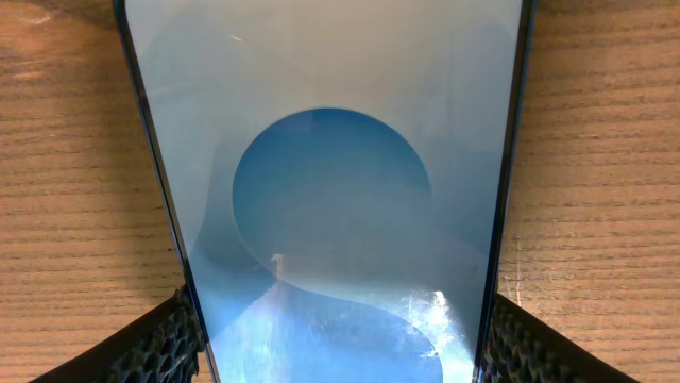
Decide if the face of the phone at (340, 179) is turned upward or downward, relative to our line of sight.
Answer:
Down.
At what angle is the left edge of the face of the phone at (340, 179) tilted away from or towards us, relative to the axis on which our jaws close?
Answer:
2° away.
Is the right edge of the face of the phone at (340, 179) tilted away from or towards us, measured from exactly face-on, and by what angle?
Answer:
2° towards.
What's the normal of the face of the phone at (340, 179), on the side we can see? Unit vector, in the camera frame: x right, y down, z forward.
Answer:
[-0.04, 0.34, -0.94]
